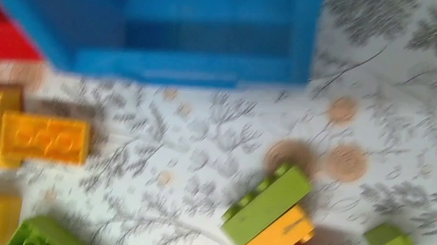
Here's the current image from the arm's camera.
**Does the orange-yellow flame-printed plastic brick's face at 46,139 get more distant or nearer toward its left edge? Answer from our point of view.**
More distant.

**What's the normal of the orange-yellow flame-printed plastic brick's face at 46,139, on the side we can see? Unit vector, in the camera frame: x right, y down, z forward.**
[-0.20, -0.02, -0.98]

